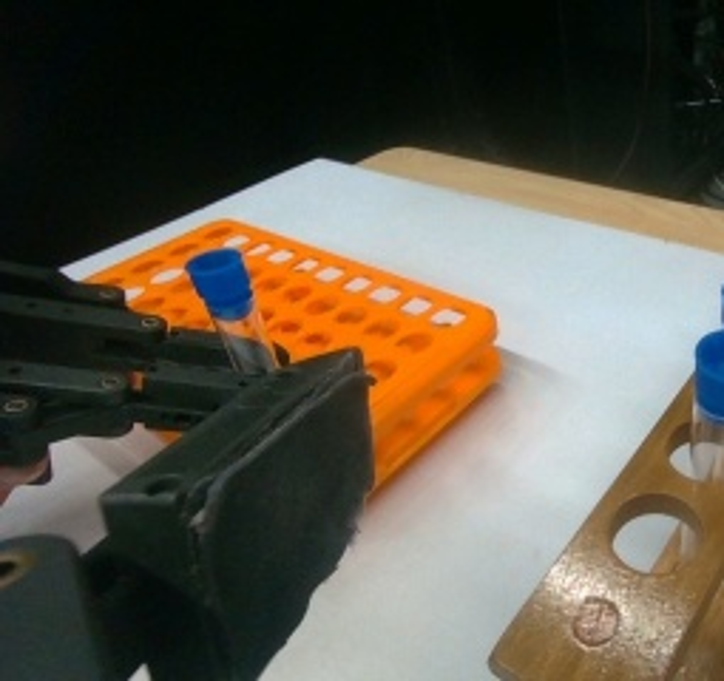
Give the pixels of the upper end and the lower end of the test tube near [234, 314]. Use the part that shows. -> [209, 251] and [259, 375]
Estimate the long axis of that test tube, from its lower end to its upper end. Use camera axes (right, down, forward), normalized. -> x=-0.16, y=-0.74, z=-0.66
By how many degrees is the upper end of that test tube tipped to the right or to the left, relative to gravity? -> 5° to the right
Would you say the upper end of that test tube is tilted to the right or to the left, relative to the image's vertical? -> To the left
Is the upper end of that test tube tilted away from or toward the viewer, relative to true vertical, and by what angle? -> 9° toward the viewer
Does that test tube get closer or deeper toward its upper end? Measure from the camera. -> Closer
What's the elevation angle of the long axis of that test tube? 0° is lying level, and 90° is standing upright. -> 80°
